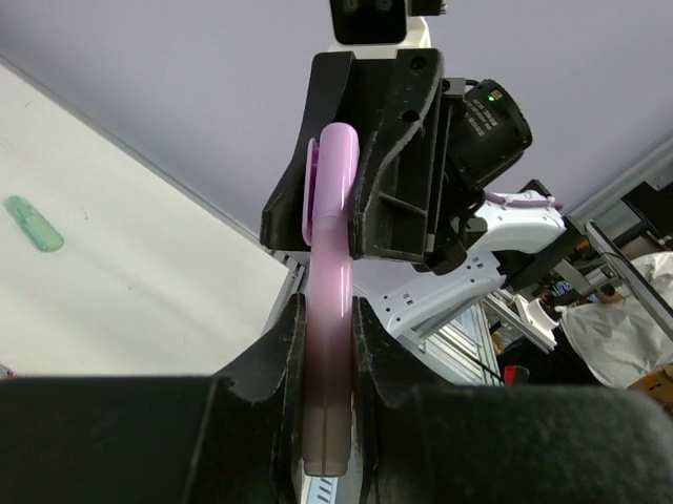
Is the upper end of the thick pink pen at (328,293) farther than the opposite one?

yes

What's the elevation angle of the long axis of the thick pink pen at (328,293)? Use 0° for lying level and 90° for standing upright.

27 degrees

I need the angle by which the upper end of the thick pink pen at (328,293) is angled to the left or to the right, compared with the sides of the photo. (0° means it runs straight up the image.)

0 degrees

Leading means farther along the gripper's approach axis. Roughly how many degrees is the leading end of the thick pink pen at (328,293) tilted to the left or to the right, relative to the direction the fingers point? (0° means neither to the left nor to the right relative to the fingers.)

1 degree to the left

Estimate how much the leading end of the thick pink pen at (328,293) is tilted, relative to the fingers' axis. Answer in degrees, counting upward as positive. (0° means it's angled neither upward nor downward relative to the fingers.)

23

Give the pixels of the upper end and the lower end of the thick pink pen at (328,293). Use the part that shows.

(329,123) and (328,476)

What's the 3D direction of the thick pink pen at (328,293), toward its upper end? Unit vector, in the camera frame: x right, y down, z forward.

[0.00, -0.95, 0.32]

